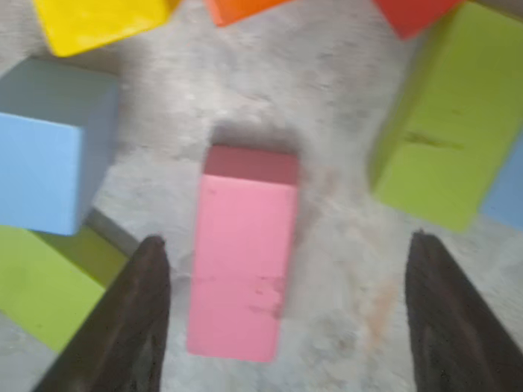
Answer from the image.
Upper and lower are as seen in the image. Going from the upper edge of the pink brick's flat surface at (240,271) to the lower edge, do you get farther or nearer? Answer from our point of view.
Farther
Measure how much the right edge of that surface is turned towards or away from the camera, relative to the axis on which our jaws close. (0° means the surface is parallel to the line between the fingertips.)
Towards by 1°
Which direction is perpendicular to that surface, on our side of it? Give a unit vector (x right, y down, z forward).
x=-0.07, y=0.61, z=-0.79
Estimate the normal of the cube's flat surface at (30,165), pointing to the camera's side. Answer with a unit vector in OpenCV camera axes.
x=-0.10, y=0.58, z=-0.81
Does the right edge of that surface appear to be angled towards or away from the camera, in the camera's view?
Towards
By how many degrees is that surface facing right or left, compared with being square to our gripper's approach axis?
Left by 2°
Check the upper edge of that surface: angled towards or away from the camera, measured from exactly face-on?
Towards
